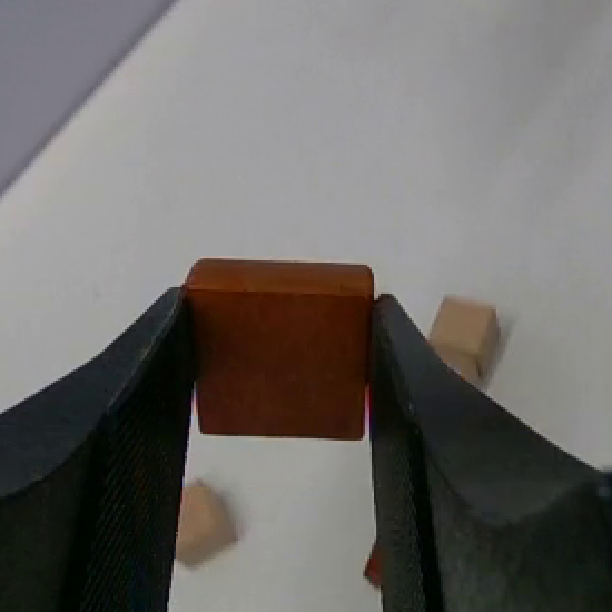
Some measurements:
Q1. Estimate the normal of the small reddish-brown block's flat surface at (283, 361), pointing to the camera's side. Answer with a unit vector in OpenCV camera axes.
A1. (-0.01, 0.51, -0.86)

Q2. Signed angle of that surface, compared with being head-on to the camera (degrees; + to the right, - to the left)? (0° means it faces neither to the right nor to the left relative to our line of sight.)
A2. -2

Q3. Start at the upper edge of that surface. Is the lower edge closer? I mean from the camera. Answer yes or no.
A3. No.

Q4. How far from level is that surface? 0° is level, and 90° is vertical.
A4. 64°.

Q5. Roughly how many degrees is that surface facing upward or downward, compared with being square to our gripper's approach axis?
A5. Up by 26°.

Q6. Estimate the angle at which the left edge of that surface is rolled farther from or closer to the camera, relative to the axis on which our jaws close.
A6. Closer by 1°.

